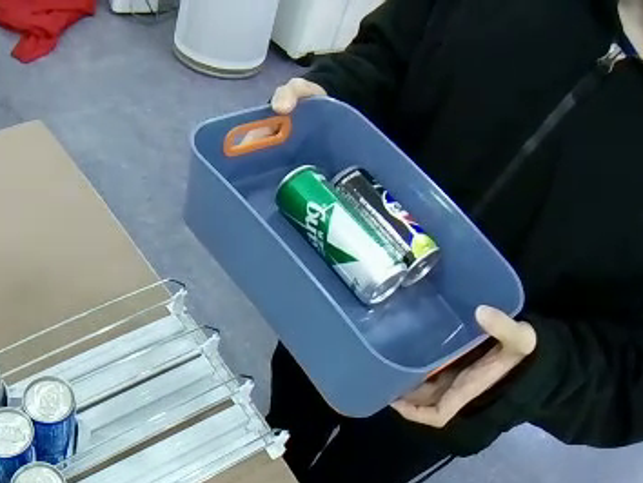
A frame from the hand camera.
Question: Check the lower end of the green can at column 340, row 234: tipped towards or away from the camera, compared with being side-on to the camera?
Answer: towards the camera

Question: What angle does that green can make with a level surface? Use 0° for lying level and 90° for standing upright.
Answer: 1°

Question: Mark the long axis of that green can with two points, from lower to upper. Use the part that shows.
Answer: column 393, row 292 and column 284, row 178

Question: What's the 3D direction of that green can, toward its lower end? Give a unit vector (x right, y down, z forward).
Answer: [0.65, 0.69, -0.31]

